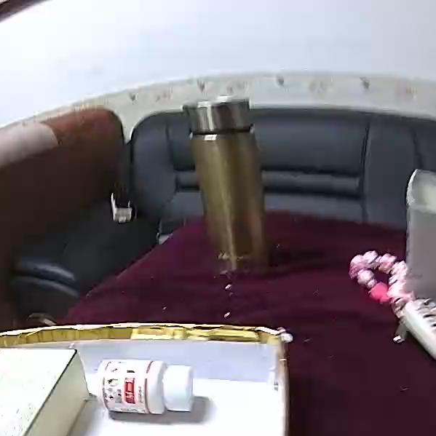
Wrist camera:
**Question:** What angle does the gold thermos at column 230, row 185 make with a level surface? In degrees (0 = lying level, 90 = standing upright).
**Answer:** 89 degrees

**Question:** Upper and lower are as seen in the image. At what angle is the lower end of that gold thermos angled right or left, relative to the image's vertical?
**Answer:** right by 7 degrees

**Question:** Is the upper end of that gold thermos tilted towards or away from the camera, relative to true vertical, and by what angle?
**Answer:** away from the camera by 1 degree

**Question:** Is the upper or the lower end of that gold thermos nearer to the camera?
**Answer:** the upper end

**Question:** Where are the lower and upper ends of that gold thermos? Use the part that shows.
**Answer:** column 239, row 272 and column 217, row 100

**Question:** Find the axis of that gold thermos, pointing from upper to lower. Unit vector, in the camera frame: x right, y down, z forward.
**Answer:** [0.09, 0.95, 0.29]

